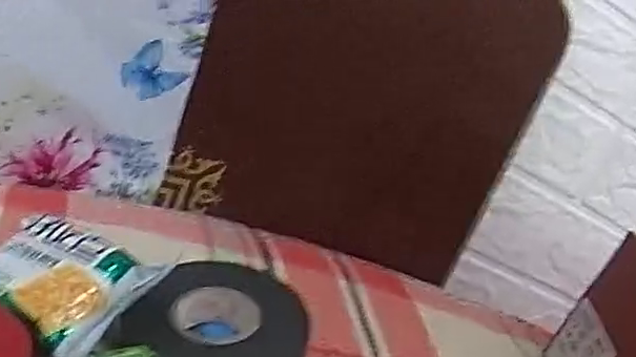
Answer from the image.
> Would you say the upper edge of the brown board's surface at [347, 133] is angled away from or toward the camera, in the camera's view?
toward
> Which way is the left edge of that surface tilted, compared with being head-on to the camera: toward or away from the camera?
toward
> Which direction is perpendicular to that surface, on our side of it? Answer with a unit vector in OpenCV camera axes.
(0.26, 0.32, -0.91)
